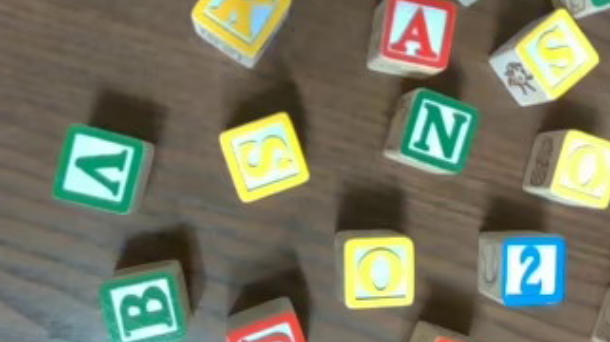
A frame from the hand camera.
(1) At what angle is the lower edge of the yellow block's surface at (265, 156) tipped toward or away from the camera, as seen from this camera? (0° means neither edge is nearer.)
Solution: Toward by 1°
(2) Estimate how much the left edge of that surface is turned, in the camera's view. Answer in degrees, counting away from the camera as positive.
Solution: -3
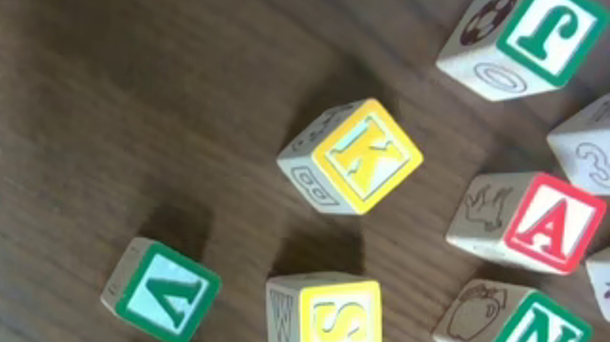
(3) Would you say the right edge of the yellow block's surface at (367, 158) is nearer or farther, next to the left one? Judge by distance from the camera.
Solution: Farther
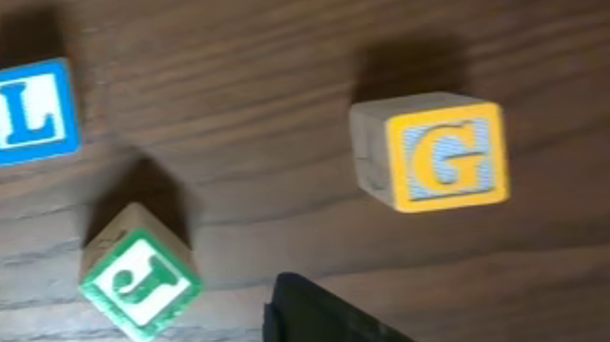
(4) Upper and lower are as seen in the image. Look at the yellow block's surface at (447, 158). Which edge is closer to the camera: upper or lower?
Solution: Upper
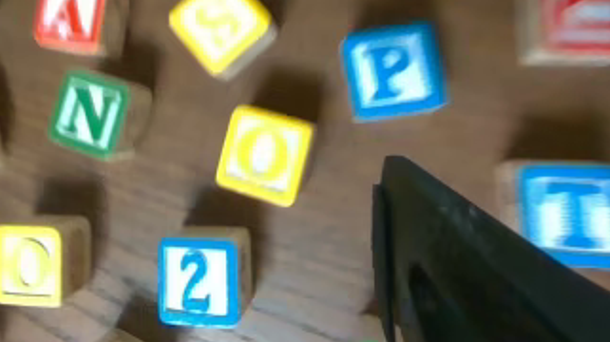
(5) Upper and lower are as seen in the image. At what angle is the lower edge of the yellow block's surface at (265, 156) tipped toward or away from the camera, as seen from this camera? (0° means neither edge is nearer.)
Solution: Away by 3°
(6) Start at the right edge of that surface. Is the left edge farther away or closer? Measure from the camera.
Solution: Farther away
